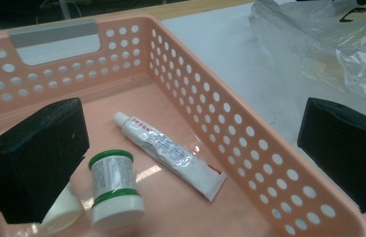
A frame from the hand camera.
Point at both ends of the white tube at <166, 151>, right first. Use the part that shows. <219, 190> and <115, 114>
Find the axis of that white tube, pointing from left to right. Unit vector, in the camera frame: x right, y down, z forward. x=0.81, y=0.55, z=-0.19
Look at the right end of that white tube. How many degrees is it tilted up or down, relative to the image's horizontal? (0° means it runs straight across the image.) down by 36 degrees
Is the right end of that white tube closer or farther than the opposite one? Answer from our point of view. closer
